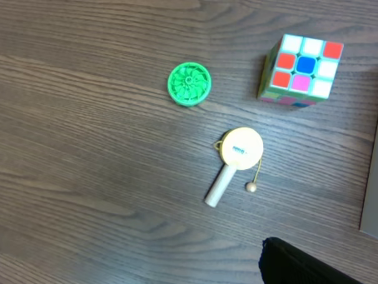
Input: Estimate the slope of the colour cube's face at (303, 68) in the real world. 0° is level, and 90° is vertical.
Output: 1°
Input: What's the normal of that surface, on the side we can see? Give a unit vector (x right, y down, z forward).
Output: [0.01, -0.06, -1.00]
